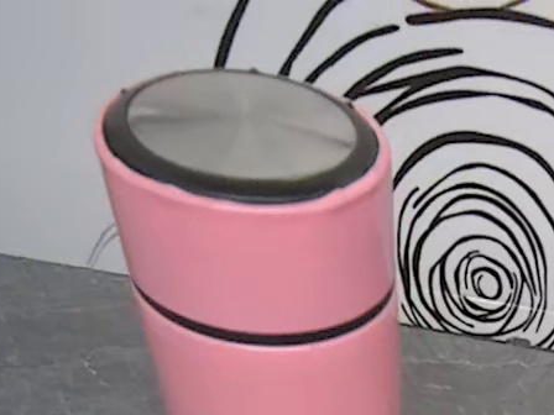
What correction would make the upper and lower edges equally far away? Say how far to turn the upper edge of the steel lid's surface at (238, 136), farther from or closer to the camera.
Turn it closer to the camera by 66°.
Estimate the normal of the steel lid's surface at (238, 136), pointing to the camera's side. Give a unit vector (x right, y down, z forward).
x=-0.04, y=-0.89, z=-0.45
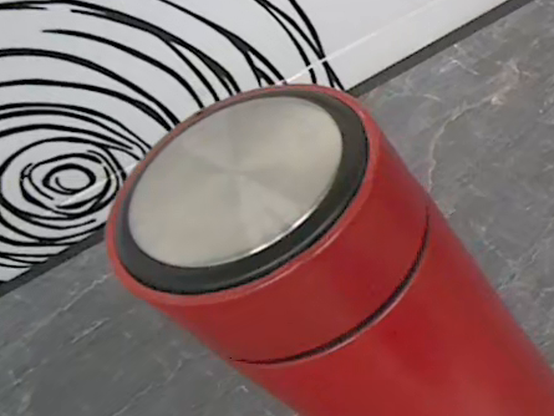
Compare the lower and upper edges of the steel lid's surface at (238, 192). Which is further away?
Upper.
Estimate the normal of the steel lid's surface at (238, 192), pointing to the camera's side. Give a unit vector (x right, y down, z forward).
x=-0.48, y=-0.58, z=-0.66
